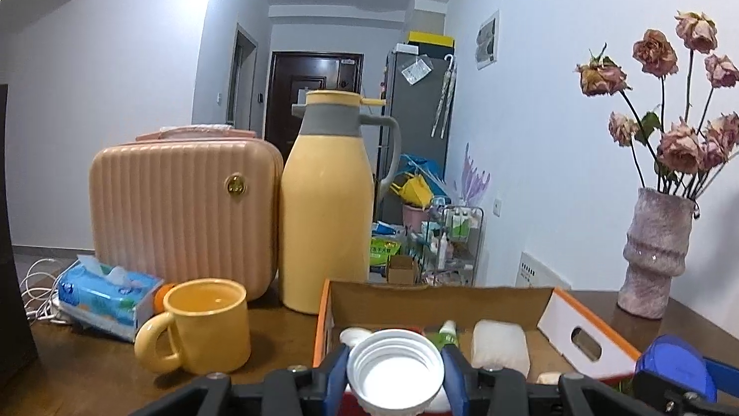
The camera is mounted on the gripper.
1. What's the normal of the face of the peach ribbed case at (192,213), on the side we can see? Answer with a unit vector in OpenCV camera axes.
(0.10, 0.17, -0.98)
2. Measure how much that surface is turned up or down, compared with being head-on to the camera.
12° down.
